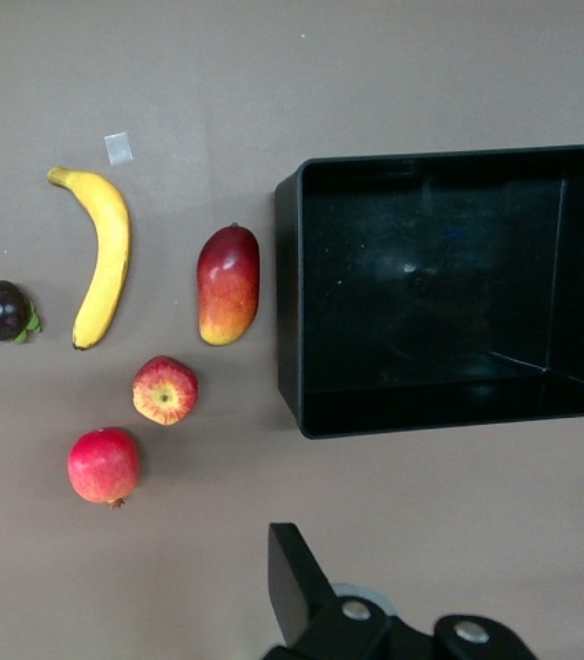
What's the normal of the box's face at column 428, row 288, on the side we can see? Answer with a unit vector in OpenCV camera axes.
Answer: [0.22, 0.17, -0.96]
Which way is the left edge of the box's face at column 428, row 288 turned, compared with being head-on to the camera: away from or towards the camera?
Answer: Towards
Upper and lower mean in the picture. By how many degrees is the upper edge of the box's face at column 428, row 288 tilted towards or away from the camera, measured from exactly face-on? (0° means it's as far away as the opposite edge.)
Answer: Towards by 6 deg
